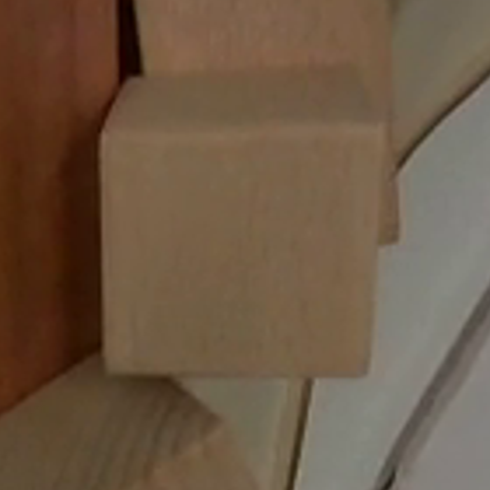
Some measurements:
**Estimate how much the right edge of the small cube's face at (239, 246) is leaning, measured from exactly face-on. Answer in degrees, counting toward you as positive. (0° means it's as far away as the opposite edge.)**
1

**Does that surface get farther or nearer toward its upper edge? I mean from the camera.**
nearer

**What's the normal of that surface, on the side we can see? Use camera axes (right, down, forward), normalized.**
x=-0.01, y=0.28, z=-0.96

